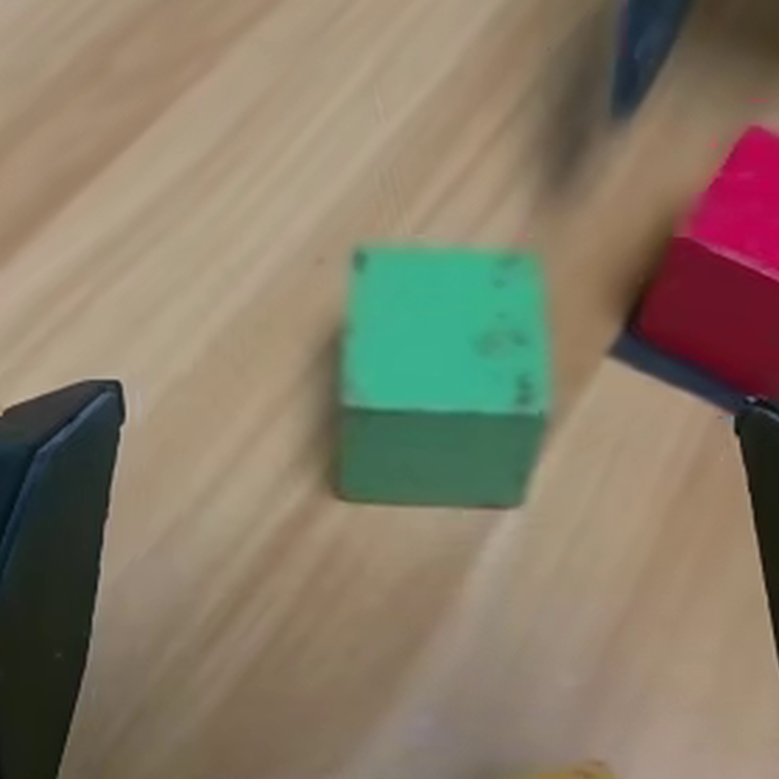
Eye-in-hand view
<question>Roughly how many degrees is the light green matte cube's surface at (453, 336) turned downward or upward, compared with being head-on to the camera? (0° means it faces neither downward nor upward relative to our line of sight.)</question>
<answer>Up by 36°.</answer>
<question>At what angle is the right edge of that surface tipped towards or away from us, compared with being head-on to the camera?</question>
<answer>Away by 6°.</answer>
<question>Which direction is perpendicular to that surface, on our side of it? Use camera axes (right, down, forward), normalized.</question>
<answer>x=0.04, y=-0.54, z=-0.84</answer>
